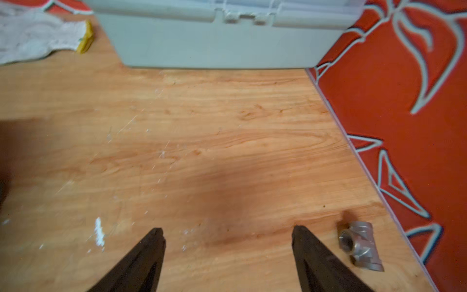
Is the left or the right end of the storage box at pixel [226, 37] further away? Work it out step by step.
Ends: left [98, 40]; right [355, 34]
Axis, right to left (right, down, forward): x=-0.97, y=0.13, z=-0.20
Result: Right.
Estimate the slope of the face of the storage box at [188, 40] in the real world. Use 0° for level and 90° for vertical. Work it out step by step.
Normal (right, down, forward): x=0.16, y=0.94, z=-0.30
Up: x=0.18, y=-0.49, z=-0.85
Result: 80 degrees.
